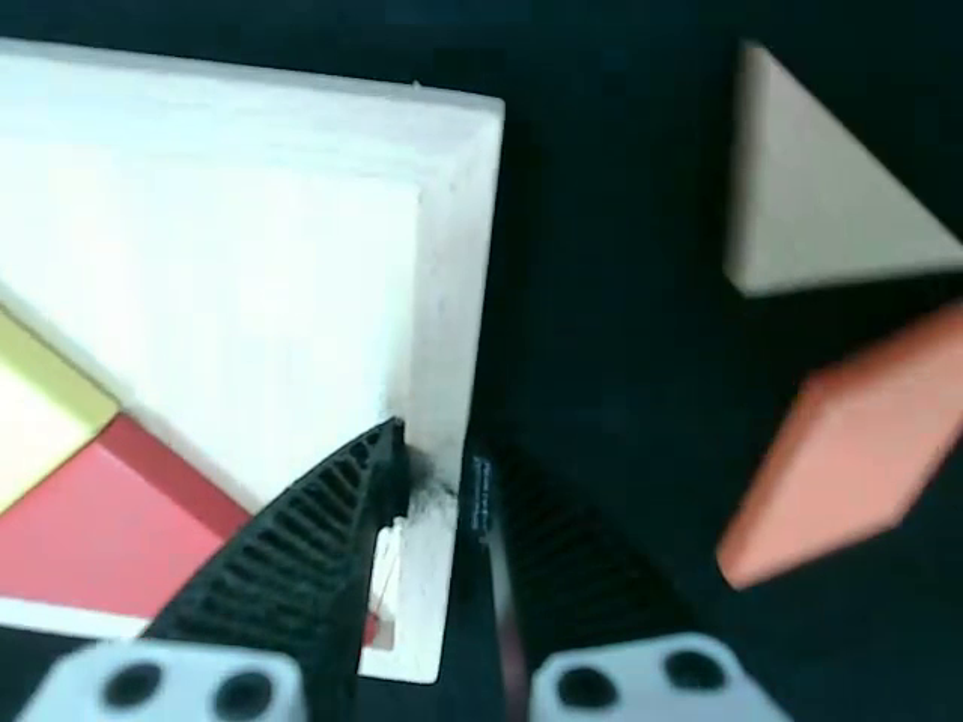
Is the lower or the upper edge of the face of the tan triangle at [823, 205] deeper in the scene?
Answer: the lower edge
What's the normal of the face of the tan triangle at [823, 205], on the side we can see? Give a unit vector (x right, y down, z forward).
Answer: (0.00, 0.58, -0.81)
